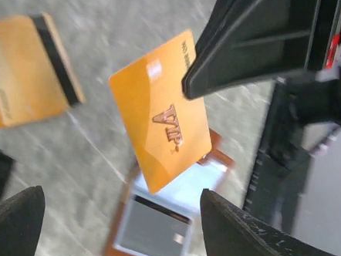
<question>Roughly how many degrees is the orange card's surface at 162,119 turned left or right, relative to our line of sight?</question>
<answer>39 deg right</answer>
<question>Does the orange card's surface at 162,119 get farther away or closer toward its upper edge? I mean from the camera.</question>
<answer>Closer</answer>
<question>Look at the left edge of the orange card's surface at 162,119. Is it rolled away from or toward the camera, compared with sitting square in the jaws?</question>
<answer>Toward</answer>
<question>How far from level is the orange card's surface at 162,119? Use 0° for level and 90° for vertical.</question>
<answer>26 deg</answer>
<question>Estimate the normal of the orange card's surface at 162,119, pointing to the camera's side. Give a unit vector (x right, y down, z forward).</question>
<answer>(0.62, 0.33, -0.71)</answer>
